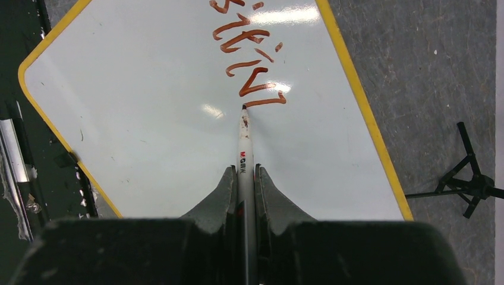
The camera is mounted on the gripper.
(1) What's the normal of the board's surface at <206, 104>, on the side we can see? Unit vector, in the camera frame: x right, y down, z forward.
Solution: x=-0.29, y=0.42, z=-0.86
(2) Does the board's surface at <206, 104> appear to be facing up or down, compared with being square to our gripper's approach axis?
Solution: up
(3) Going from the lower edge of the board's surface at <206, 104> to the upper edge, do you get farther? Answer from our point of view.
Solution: no
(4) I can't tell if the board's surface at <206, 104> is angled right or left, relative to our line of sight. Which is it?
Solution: left
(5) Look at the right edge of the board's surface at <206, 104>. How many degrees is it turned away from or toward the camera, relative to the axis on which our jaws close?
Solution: 17° toward
